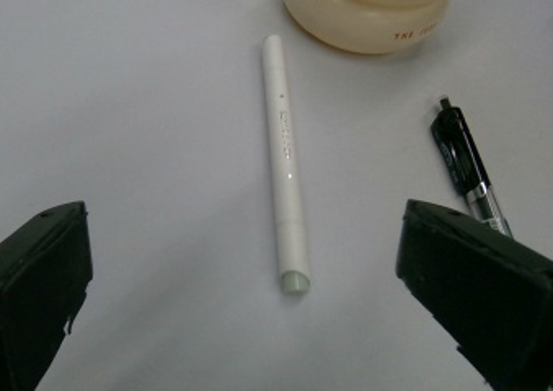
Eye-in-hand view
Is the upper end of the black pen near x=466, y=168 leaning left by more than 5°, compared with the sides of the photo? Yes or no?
yes

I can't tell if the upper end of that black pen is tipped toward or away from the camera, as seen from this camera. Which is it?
away

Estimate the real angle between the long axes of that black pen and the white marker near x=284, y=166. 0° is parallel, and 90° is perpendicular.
3°

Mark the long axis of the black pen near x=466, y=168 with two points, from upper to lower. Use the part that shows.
x=438, y=100 and x=496, y=239

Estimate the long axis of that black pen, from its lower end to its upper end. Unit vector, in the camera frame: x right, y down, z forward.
[-0.13, -0.90, 0.41]

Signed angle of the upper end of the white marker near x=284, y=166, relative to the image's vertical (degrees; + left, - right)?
6

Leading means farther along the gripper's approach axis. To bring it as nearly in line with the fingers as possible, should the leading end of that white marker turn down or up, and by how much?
turn it down by 47°

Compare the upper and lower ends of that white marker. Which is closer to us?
lower

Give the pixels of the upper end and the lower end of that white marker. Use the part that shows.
x=271, y=35 and x=296, y=292

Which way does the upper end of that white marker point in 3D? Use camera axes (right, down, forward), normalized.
[-0.07, -0.90, 0.42]

